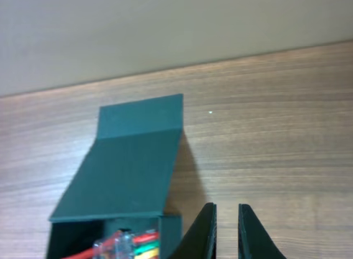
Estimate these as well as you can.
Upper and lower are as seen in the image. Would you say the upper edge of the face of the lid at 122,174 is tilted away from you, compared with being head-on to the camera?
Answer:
yes
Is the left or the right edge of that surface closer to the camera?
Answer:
right
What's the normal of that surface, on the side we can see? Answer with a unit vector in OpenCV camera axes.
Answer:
x=-0.34, y=-0.71, z=-0.62
